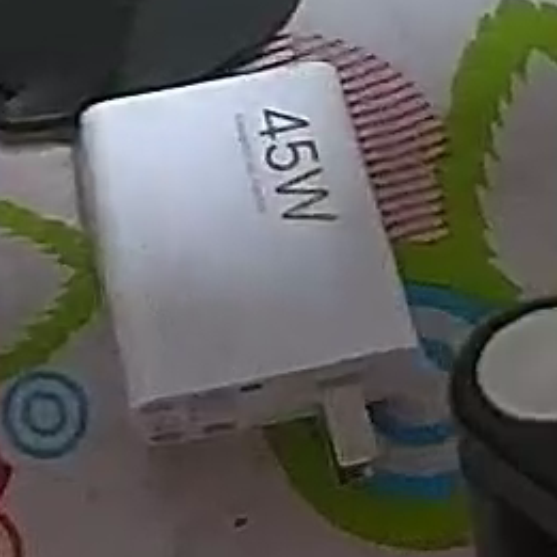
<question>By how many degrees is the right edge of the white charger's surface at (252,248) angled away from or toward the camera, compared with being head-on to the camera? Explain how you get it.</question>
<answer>Normal (right, down, forward): (-0.04, -0.36, -0.93)
Result: 4 deg toward the camera.</answer>
